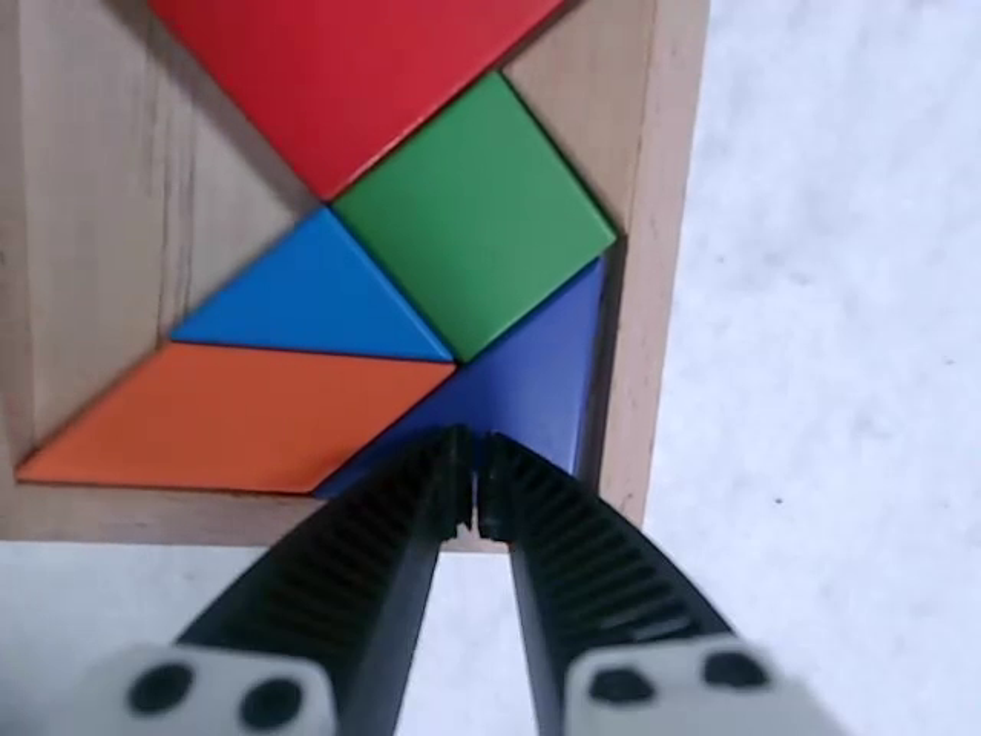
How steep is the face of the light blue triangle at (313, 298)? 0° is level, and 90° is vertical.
4 degrees
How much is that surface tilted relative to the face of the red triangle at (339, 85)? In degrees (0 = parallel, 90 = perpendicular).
1 degree
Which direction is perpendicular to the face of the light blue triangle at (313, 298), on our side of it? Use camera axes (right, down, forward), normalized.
[0.07, 0.19, -0.98]
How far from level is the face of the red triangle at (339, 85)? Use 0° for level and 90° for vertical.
3 degrees
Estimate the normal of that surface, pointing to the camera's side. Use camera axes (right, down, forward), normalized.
[0.09, 0.18, -0.98]
